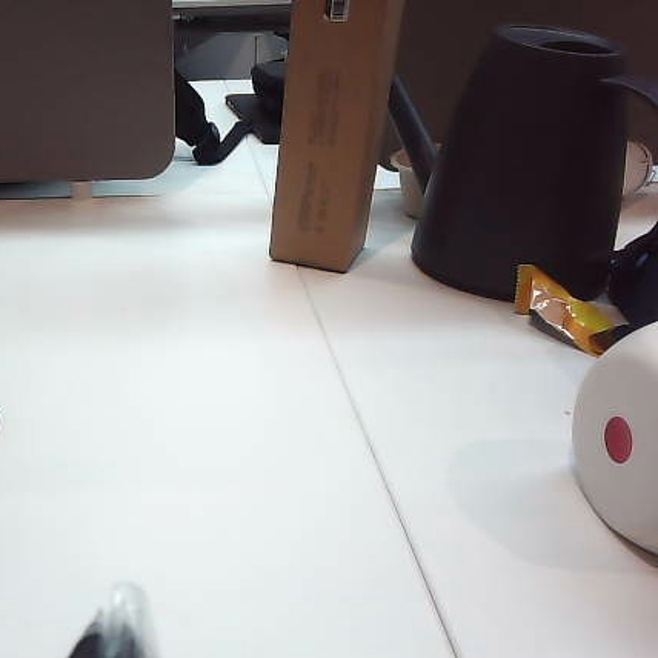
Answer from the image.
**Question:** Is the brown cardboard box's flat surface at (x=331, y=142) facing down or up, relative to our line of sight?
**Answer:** down

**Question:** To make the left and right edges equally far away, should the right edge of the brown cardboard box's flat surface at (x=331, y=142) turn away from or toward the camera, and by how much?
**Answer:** turn it away from the camera by 16 degrees

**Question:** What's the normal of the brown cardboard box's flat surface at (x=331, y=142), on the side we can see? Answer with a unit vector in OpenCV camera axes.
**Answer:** x=-0.27, y=0.40, z=-0.88

